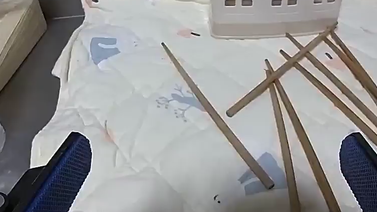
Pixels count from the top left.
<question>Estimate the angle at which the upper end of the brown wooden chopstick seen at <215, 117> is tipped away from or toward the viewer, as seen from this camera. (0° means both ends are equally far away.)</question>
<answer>away by 40°</answer>
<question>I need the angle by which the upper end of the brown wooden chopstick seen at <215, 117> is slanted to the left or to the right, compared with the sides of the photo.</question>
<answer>left by 37°</answer>
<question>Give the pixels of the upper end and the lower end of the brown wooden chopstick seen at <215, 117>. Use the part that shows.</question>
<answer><161, 43> and <271, 188></answer>
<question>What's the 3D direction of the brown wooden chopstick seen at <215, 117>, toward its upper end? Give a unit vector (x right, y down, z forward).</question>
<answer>[-0.42, -0.62, 0.66]</answer>
